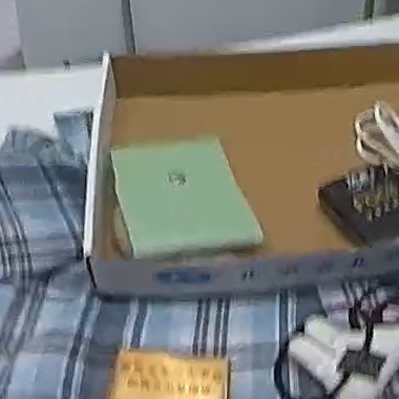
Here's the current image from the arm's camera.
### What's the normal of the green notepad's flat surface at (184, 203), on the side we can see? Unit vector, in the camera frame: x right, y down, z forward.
(0.05, -0.74, -0.68)

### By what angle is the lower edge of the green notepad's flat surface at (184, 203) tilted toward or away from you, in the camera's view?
47° toward me

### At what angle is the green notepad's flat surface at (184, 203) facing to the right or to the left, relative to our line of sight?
4° to the right

